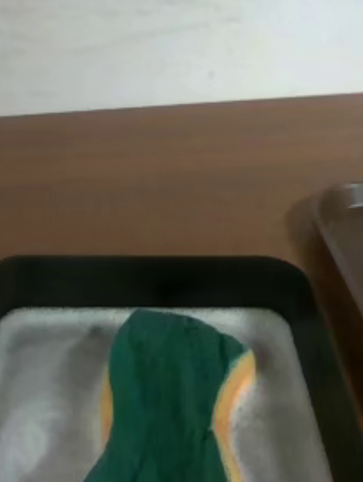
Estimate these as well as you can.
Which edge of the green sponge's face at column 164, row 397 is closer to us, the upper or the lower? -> lower
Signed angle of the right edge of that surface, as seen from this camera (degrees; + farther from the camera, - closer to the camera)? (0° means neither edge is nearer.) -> -5
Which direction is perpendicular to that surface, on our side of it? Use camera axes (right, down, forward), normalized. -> (-0.06, -0.78, -0.63)
